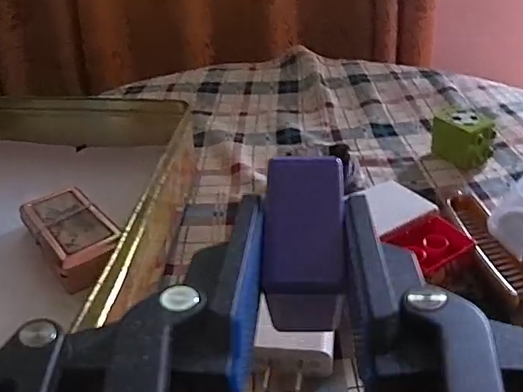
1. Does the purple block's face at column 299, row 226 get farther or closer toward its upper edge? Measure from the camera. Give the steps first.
Normal (right, down, forward): (-0.05, -0.51, -0.86)
Result: farther
